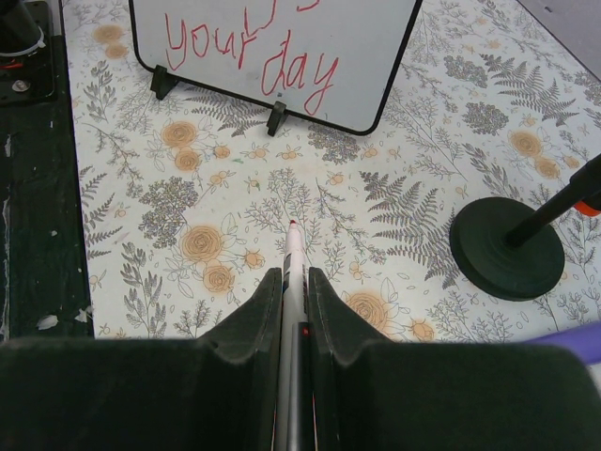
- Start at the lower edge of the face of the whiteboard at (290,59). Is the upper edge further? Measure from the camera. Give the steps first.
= Normal (right, down, forward): (-0.30, 0.63, -0.72)
Result: No.
